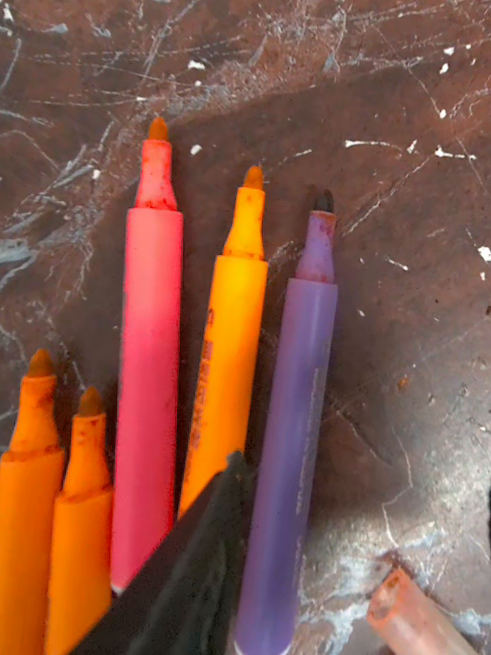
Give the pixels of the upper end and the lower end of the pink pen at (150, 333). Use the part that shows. (159, 118) and (139, 586)
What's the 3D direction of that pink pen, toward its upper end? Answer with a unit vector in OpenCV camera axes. x=0.00, y=-1.00, z=-0.07
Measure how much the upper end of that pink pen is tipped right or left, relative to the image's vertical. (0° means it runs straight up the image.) 3 degrees right.
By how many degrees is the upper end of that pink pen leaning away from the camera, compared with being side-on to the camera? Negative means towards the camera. -5
